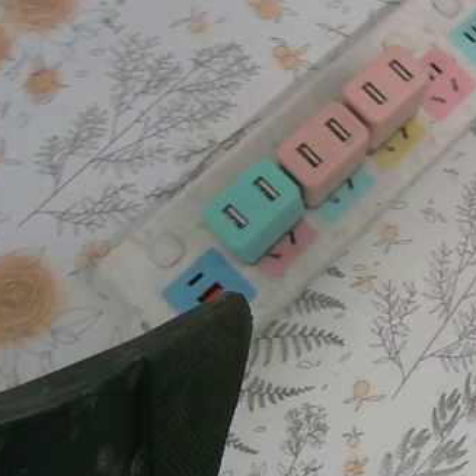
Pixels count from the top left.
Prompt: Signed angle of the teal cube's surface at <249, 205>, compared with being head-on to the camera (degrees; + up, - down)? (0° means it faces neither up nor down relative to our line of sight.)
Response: 16

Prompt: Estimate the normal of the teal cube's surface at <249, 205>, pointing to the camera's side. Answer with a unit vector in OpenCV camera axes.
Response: (-0.16, -0.23, -0.96)

